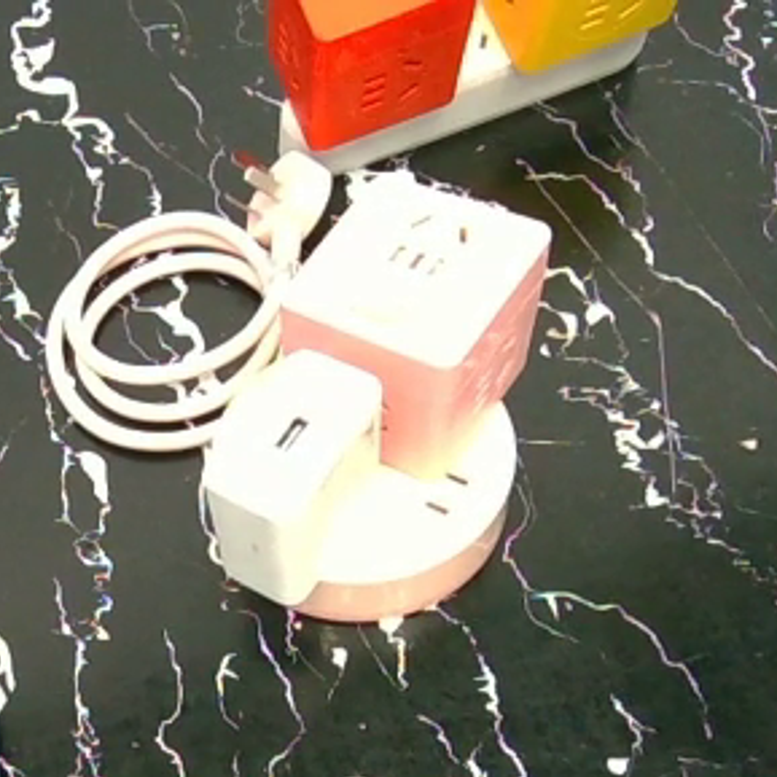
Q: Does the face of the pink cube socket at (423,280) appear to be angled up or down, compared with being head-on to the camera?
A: Up
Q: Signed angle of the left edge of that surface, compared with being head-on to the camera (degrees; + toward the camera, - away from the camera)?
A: 2
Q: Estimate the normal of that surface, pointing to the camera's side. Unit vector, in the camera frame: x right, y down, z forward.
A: [0.01, -0.61, -0.79]
